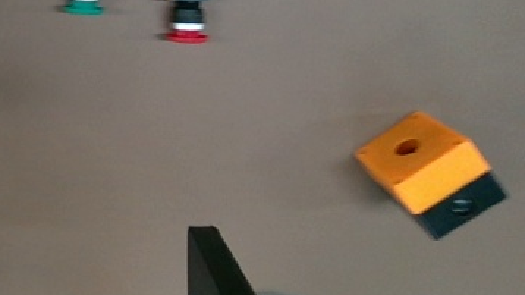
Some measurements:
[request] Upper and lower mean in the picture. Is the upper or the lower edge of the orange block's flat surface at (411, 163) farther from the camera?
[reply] upper
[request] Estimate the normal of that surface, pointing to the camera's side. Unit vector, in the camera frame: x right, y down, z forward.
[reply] x=-0.55, y=-0.70, z=-0.46
